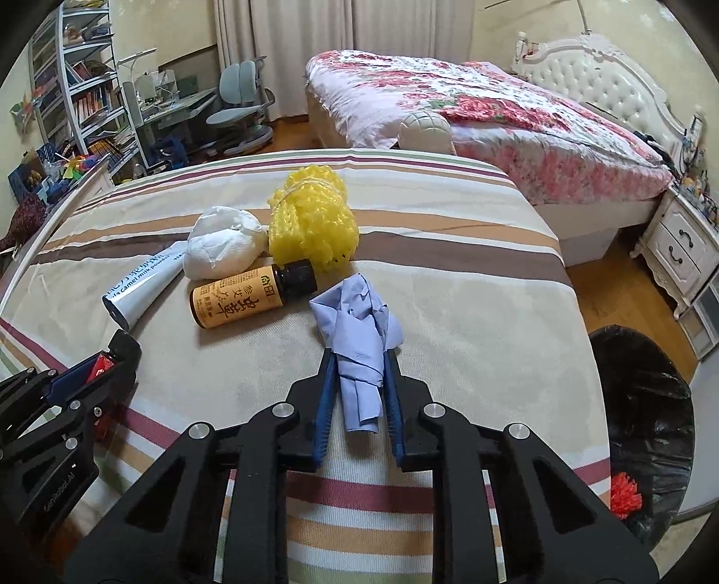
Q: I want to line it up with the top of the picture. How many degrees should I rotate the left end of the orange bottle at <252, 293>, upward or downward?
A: Turn it 16° up
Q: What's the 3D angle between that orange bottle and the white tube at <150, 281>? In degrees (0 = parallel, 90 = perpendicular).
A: 58°
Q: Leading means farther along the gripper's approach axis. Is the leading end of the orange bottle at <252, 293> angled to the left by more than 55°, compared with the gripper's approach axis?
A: No
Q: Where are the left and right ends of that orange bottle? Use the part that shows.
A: <191, 311> and <315, 275>
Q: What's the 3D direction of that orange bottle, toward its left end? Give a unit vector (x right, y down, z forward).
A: (-0.93, 0.27, -0.27)
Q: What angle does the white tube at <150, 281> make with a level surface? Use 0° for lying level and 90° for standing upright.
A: 11°
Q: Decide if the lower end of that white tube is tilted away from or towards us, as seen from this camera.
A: Towards
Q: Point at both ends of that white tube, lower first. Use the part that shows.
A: <114, 321> and <188, 243>
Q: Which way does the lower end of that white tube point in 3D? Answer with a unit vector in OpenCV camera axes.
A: (-0.17, 0.63, -0.76)
